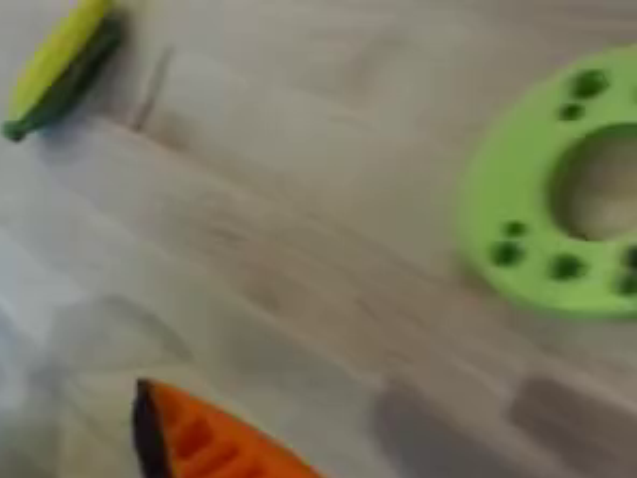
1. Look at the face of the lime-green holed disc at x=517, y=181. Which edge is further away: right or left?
left
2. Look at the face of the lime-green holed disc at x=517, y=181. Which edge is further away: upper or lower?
upper
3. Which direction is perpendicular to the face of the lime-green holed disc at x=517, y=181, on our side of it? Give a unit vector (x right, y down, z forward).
x=-0.51, y=-0.10, z=-0.85
